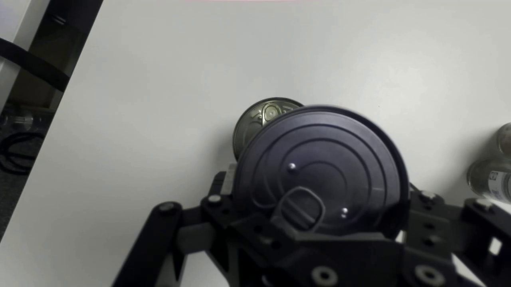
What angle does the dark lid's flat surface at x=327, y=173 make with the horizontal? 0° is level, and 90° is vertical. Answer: 3°
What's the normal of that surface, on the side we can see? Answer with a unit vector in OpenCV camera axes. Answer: (-0.07, -0.04, -1.00)
